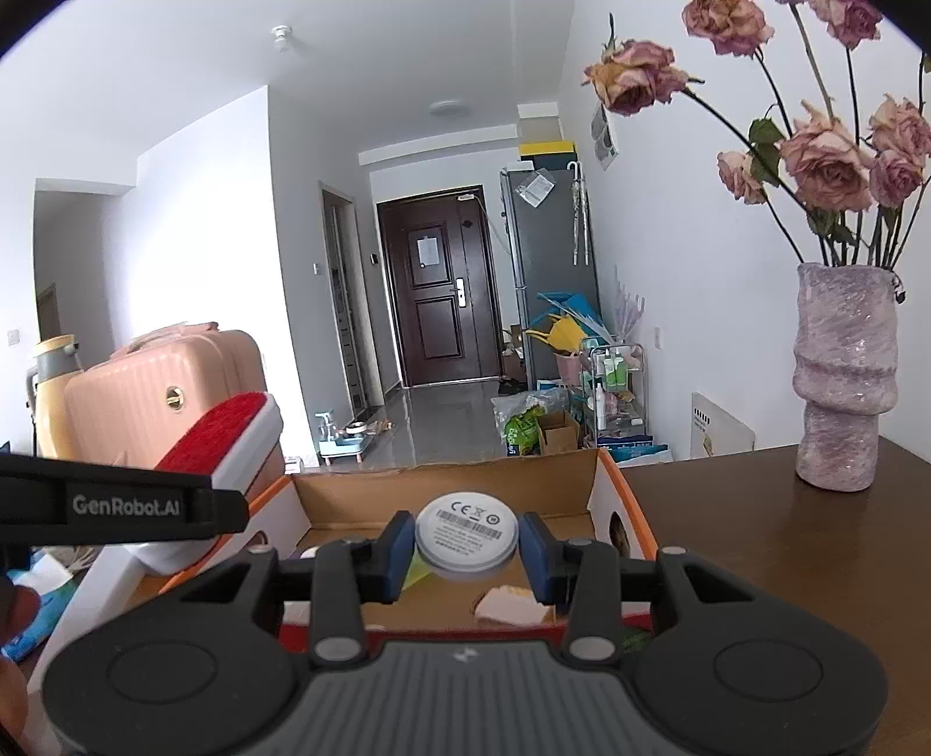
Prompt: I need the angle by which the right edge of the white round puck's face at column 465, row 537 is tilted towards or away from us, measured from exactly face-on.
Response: 1 degree towards

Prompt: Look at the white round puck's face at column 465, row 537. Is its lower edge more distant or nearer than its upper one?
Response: nearer

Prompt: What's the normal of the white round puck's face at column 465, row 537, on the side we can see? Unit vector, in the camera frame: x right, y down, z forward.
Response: x=-0.01, y=-0.90, z=-0.44

